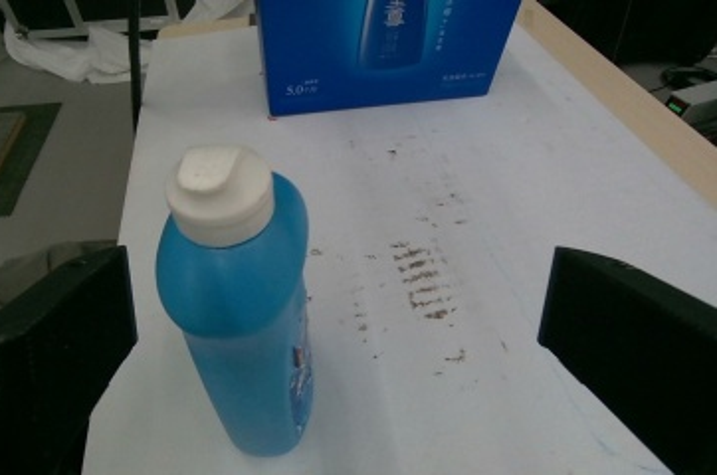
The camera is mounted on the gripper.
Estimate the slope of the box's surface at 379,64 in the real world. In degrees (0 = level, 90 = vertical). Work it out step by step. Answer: Normal (right, down, forward): [0.21, 0.76, -0.61]
Up: [0.07, -0.64, -0.77]
Result: 90 deg
